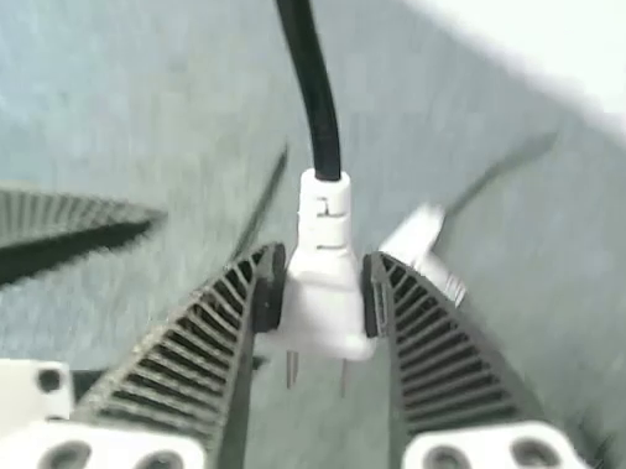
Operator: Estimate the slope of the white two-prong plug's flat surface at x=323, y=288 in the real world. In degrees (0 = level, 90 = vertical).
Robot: 39 deg.
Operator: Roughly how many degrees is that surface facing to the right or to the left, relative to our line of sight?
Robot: 5 deg to the left.
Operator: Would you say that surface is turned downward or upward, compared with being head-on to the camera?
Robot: Downward.
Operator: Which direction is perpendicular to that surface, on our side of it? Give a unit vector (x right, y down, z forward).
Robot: [-0.09, 0.35, -0.93]
